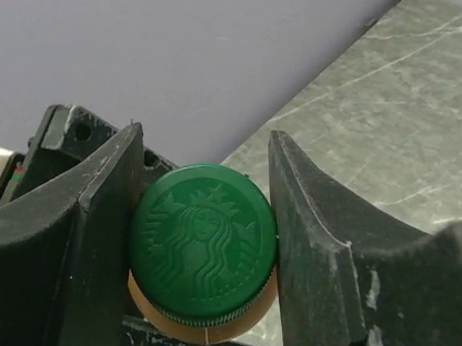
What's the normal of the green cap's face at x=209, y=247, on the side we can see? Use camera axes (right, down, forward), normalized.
x=-0.07, y=-0.20, z=-0.98
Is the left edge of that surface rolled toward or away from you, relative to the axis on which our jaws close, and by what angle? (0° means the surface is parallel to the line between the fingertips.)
4° away from me
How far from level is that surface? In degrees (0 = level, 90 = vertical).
29°
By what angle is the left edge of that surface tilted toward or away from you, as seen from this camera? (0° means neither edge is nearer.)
6° away from me
